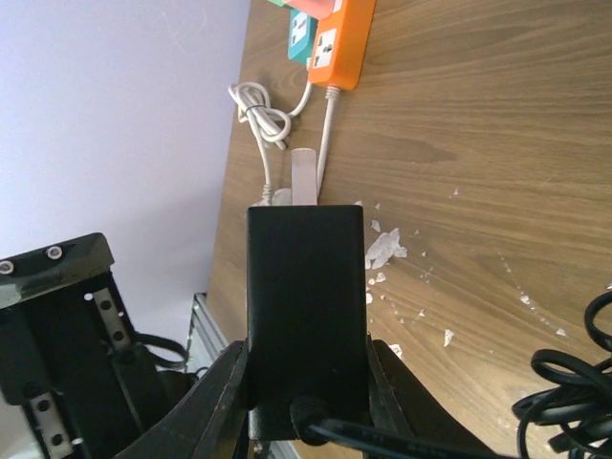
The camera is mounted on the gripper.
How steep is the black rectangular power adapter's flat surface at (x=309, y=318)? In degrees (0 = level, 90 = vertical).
63 deg

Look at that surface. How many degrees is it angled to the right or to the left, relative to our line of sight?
4 deg to the right

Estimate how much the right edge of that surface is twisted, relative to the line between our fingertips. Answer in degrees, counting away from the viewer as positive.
4

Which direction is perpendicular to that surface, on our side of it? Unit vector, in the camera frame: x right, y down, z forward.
[0.05, -0.17, -0.98]

